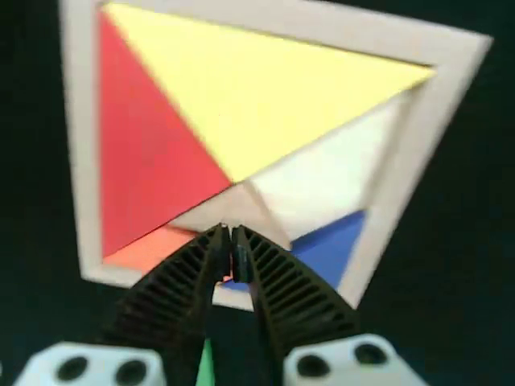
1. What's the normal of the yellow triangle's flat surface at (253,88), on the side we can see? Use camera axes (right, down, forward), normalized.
x=-0.14, y=0.50, z=-0.86
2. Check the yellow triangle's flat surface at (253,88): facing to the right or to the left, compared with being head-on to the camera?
left
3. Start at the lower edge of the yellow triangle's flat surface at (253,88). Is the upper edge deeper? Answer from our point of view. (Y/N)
N
